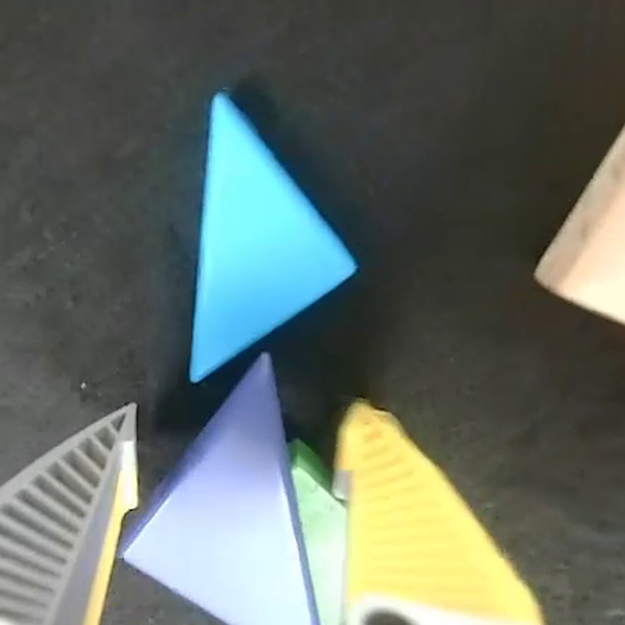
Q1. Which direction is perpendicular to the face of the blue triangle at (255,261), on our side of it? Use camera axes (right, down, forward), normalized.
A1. [0.05, 0.40, -0.92]

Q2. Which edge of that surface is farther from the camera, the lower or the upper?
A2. lower

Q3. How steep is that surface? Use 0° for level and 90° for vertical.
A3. 2°

